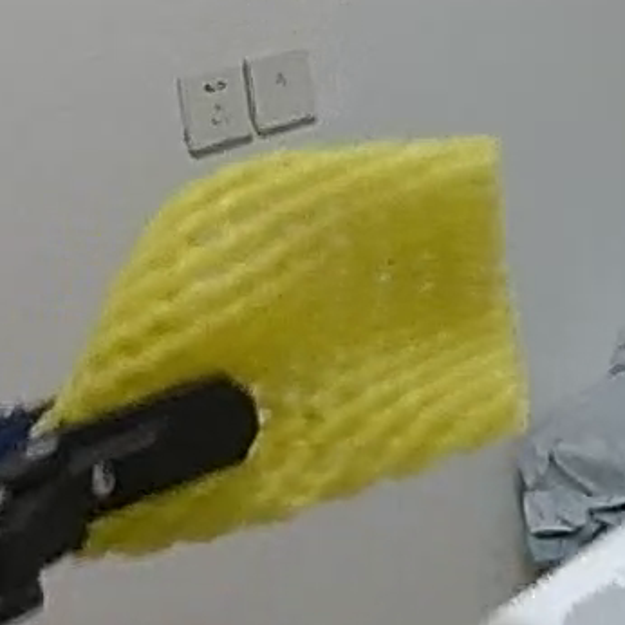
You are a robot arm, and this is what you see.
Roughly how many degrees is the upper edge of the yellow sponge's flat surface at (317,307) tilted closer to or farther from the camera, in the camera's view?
7 deg closer

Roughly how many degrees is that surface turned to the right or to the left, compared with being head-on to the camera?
8 deg right

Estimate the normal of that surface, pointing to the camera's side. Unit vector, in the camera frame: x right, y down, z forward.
[0.13, 0.13, -0.98]

